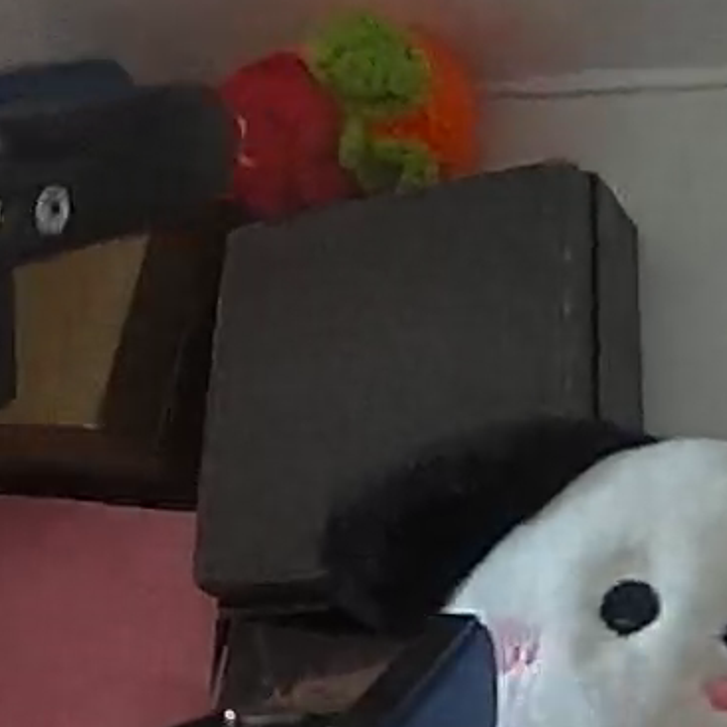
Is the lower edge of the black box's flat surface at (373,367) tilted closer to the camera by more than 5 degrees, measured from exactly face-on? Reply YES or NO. YES
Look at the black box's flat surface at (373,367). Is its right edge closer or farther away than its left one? Closer
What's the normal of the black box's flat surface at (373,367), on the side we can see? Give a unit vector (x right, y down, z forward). x=-0.48, y=-0.41, z=-0.78
